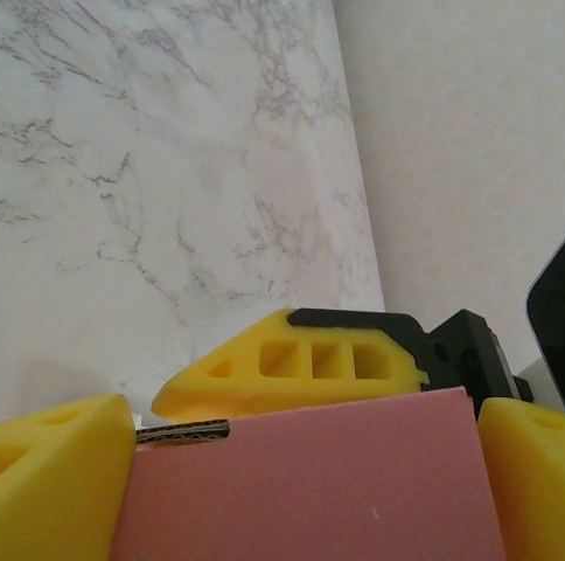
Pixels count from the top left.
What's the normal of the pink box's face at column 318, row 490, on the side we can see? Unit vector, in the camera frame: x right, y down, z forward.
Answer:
[-0.19, -0.49, -0.85]
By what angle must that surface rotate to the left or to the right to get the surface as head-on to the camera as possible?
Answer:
Turn it 7 deg to the right.
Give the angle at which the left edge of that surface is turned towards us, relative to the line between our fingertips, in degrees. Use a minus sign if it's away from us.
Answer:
-8
